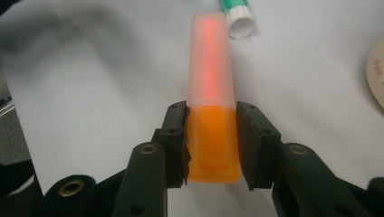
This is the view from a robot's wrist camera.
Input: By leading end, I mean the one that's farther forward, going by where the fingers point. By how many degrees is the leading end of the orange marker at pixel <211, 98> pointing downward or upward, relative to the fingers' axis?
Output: upward by 42°
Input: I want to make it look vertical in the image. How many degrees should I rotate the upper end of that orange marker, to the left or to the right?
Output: turn it to the right by 2°
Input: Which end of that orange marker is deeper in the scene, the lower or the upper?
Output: the upper end
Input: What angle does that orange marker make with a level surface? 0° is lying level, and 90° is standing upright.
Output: 5°
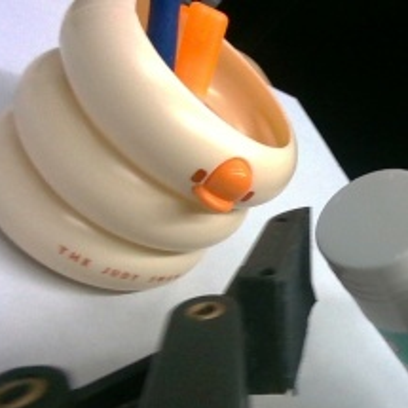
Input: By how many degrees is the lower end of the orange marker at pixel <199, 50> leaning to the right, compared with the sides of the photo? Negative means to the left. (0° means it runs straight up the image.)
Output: -13
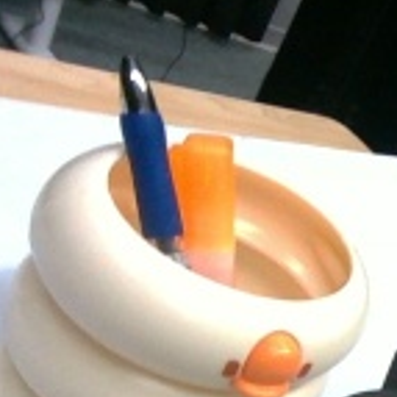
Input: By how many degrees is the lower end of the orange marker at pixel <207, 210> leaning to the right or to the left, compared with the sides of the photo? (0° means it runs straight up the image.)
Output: to the right by 2°
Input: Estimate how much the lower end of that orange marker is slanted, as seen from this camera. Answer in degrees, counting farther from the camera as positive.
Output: 14
